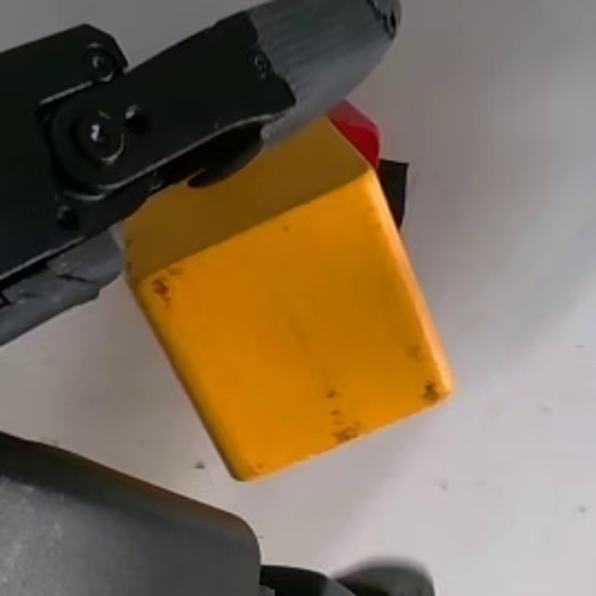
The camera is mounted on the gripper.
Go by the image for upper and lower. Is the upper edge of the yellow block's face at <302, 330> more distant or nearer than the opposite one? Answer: nearer
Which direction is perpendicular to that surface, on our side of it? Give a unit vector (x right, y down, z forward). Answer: x=0.18, y=0.42, z=-0.89
